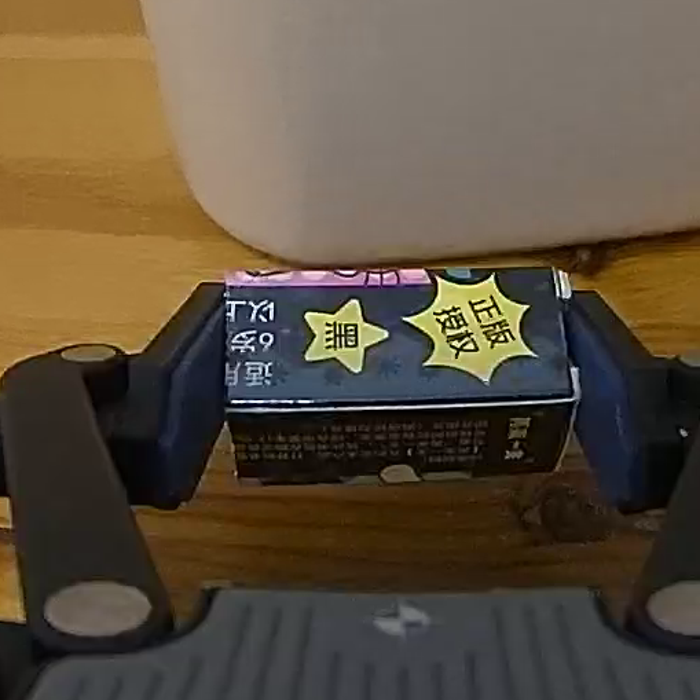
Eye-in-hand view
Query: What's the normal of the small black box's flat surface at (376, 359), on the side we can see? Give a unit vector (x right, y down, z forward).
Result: (-0.03, -0.49, -0.87)
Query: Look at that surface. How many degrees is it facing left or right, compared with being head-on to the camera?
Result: 1° left
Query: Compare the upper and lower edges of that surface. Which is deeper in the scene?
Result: the upper edge
